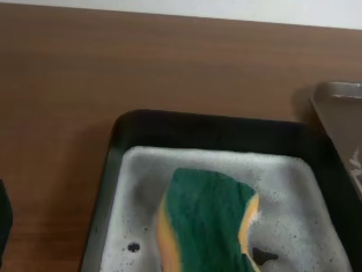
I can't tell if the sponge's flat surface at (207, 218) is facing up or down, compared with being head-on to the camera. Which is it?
up

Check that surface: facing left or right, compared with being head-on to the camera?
right

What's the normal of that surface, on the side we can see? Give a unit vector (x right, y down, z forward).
x=0.09, y=-0.73, z=-0.67

